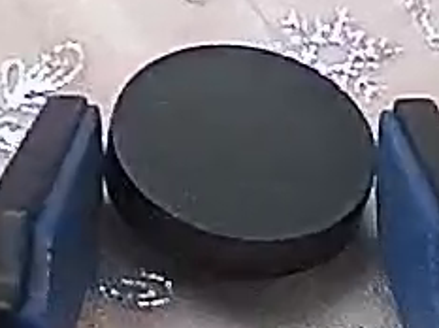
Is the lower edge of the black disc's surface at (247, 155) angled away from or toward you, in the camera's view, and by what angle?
Toward by 36 deg
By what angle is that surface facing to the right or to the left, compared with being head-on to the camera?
Right by 10 deg
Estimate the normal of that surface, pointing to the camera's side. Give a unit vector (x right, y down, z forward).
x=0.12, y=-0.58, z=-0.80
